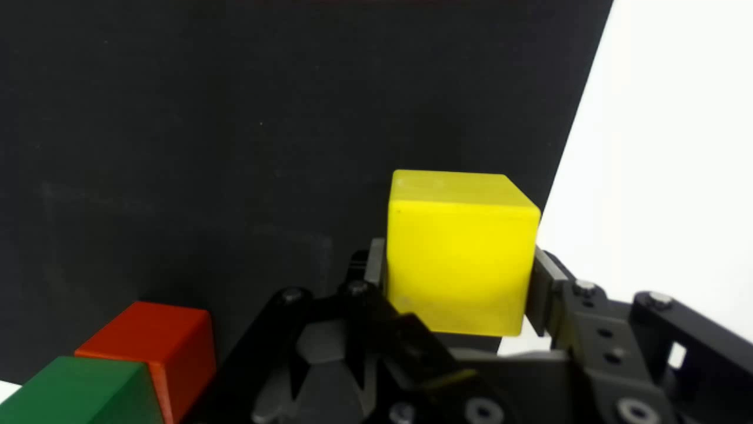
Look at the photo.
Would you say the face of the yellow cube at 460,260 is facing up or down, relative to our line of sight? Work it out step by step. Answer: Normal (right, down, forward): [-0.05, 0.32, -0.95]
Result: down
